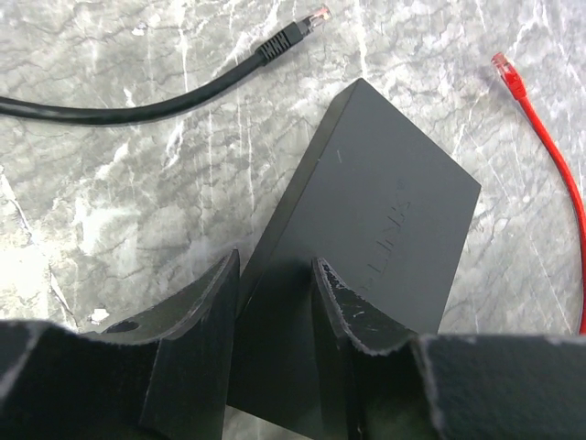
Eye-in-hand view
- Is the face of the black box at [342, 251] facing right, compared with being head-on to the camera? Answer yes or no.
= Yes.
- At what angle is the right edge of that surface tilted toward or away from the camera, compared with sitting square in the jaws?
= 25° away.
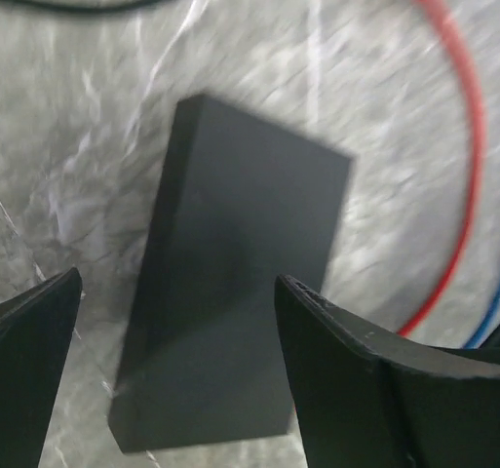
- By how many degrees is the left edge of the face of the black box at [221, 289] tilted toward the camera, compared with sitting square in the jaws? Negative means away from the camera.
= 30
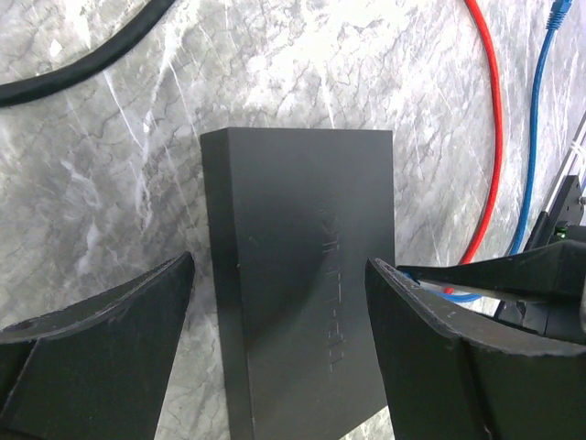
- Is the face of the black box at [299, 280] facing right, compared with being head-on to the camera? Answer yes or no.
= Yes.
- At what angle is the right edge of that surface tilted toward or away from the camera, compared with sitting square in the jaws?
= 37° away.
